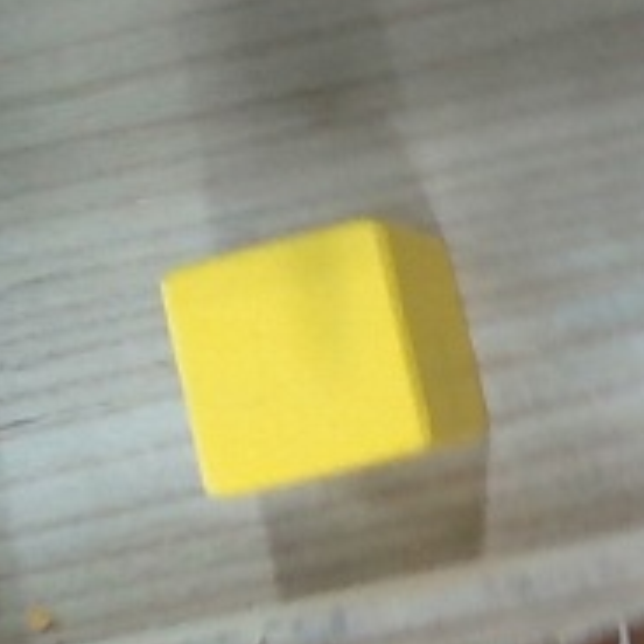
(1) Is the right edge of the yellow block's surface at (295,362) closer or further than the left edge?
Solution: closer
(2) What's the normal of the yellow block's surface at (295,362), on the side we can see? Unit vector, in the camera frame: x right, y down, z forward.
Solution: (-0.37, -0.07, -0.93)
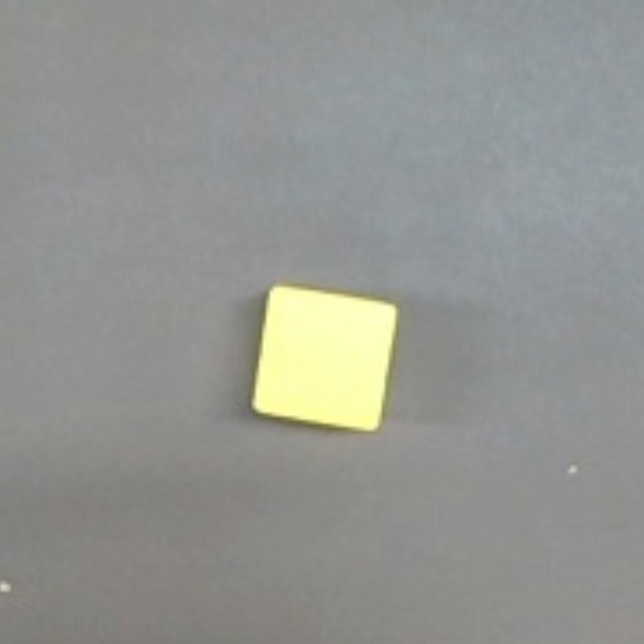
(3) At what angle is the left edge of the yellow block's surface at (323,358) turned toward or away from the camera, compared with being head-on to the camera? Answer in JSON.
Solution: {"direction": "away", "degrees": 7}
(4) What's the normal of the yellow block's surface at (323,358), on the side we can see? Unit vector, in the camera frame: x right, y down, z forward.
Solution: (-0.12, 0.02, -0.99)
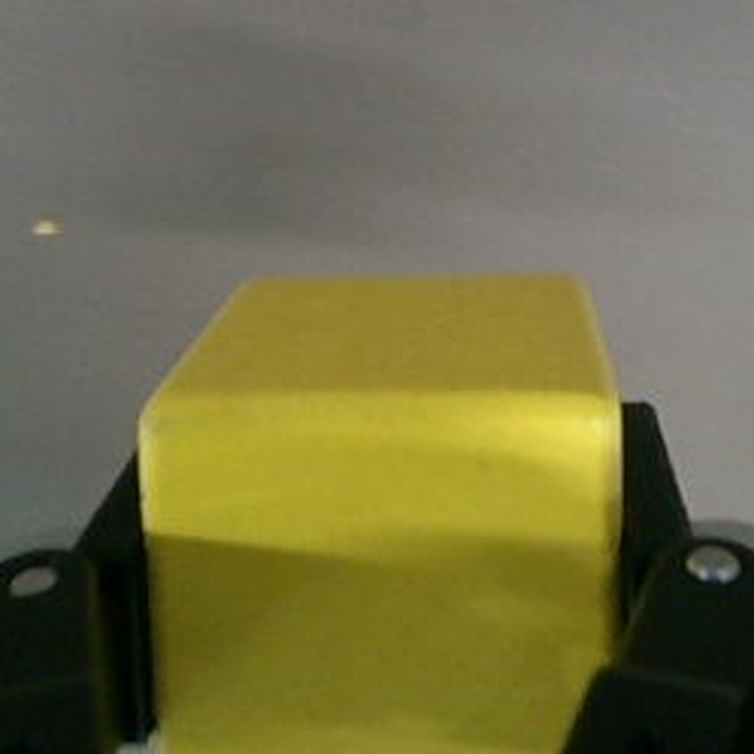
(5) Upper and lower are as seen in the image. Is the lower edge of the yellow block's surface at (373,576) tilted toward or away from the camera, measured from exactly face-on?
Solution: away
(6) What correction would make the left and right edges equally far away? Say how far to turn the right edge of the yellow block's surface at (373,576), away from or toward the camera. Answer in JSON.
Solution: {"turn": "away", "degrees": 7}
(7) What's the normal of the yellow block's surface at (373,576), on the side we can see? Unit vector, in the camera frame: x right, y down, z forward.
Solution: (-0.11, 0.35, -0.93)
